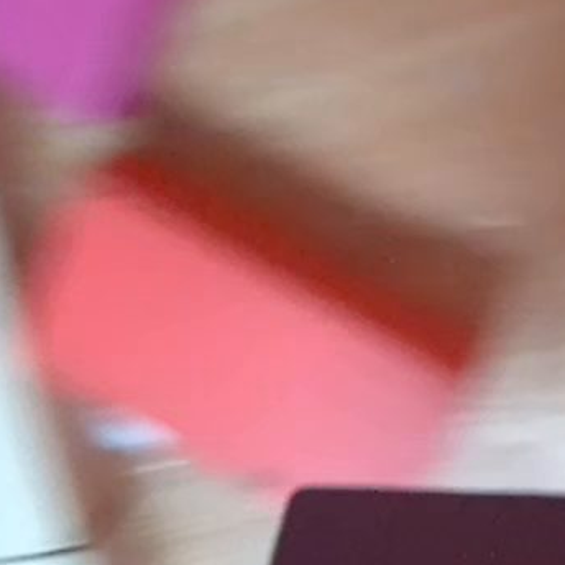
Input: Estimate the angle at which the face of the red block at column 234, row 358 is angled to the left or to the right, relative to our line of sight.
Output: to the left by 26°
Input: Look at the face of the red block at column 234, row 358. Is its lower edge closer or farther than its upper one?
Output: farther
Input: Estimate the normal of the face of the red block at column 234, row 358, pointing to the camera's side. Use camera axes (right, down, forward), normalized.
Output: (-0.37, 0.27, -0.89)
